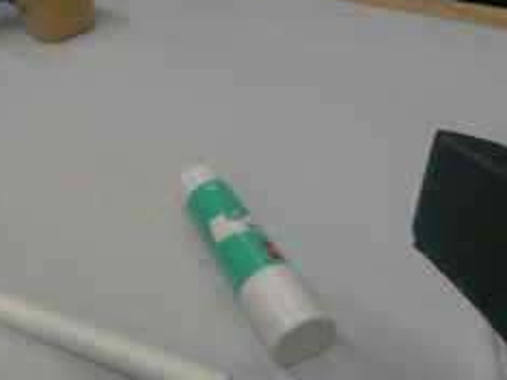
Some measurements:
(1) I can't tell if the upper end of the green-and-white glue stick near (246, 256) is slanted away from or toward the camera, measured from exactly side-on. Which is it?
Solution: Away.
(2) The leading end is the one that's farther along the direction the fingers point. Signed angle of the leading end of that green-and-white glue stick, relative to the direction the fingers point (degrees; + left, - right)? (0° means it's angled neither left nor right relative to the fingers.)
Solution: 17
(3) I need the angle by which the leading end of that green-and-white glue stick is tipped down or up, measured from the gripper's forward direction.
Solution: Up by 13 deg.
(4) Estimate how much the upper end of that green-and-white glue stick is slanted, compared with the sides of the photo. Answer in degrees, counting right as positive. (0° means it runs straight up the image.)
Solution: -33
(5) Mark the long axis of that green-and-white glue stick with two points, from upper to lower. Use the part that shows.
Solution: (188, 169) and (312, 357)
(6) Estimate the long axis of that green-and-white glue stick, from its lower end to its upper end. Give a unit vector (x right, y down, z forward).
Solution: (-0.47, -0.59, 0.65)
